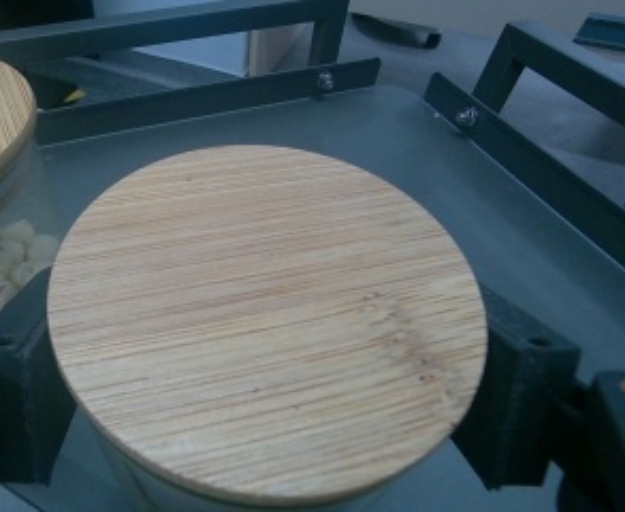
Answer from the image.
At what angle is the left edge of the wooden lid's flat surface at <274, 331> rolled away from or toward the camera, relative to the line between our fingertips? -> away from the camera by 1 degree
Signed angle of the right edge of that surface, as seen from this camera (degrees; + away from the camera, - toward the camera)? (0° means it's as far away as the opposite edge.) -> 7
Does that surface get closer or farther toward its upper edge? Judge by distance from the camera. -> farther
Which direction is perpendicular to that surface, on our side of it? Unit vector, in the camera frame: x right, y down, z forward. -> [0.16, -0.67, -0.73]
